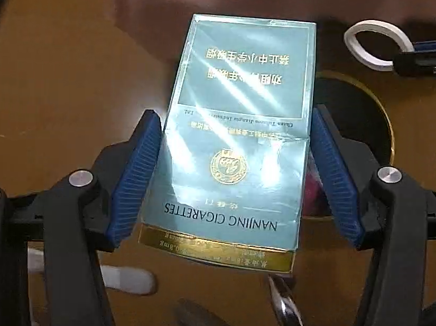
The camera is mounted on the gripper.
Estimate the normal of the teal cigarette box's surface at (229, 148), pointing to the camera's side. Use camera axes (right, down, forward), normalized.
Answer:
[-0.15, -0.18, -0.97]
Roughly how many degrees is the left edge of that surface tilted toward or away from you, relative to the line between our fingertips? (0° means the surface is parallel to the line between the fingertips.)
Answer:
Away from me by 7°.
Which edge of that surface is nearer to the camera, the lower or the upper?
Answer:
The lower edge.
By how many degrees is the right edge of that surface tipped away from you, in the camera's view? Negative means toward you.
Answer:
-7
